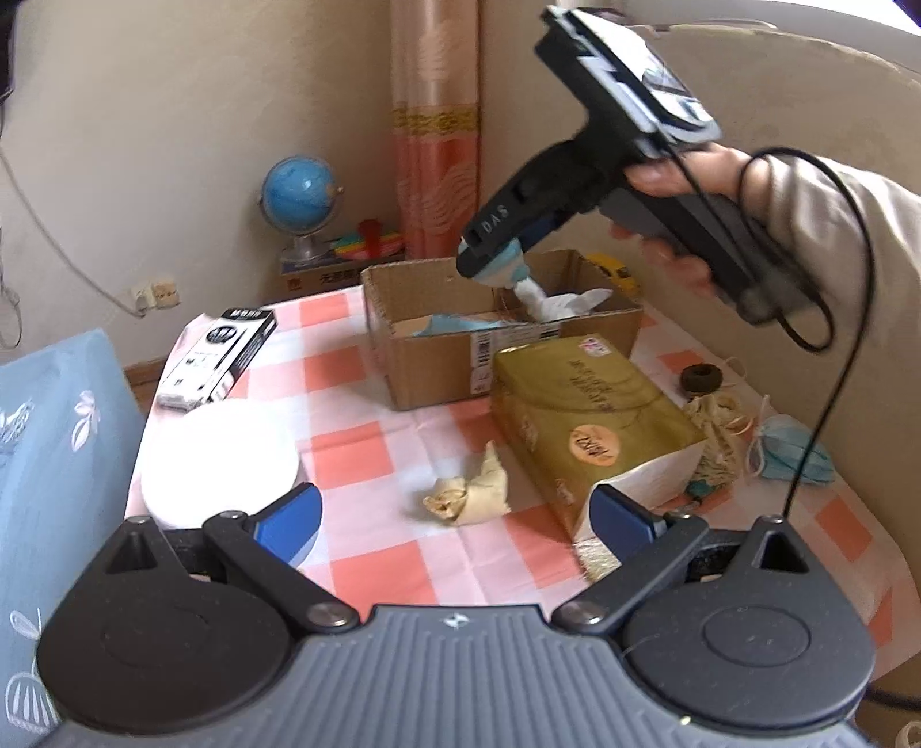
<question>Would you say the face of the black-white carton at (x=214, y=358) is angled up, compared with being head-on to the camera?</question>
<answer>yes</answer>
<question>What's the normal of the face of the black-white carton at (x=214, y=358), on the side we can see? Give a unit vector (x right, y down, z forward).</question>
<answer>x=0.05, y=-0.79, z=-0.61</answer>
